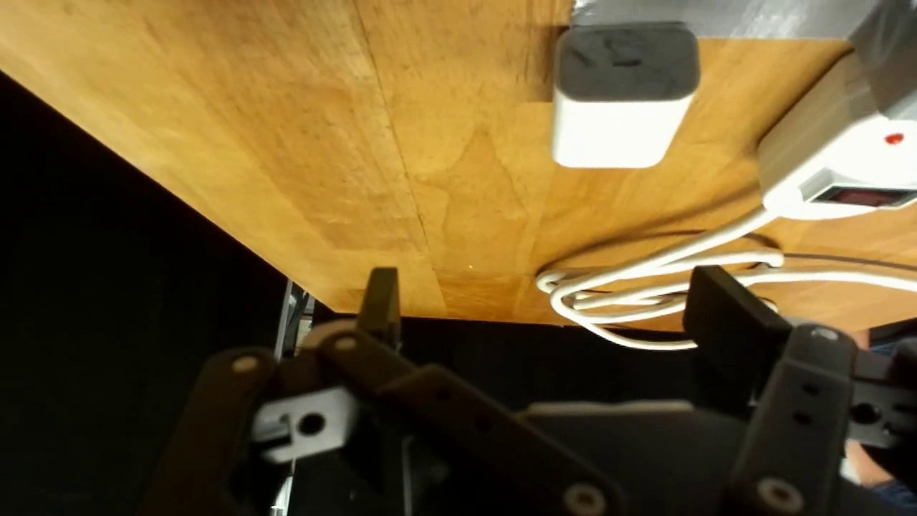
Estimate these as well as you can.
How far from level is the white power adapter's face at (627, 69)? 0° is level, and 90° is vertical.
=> 89 degrees
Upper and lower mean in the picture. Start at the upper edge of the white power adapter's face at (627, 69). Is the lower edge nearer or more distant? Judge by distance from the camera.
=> nearer
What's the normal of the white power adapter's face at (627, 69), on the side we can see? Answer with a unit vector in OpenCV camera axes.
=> x=-0.12, y=-0.30, z=-0.95
